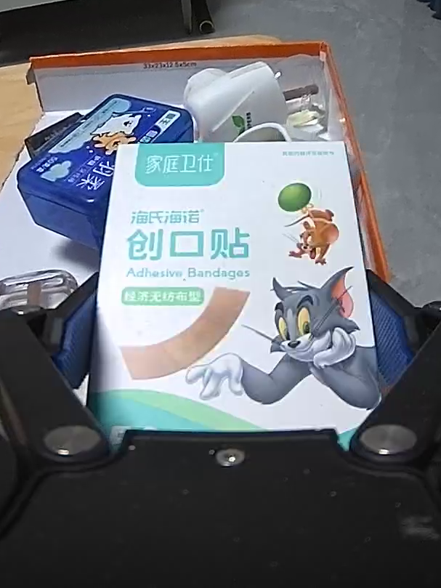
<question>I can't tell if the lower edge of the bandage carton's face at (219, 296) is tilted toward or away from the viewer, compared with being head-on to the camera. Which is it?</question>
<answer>Toward the viewer</answer>
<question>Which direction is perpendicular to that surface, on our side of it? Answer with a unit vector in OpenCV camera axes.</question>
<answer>[-0.02, -0.42, -0.91]</answer>
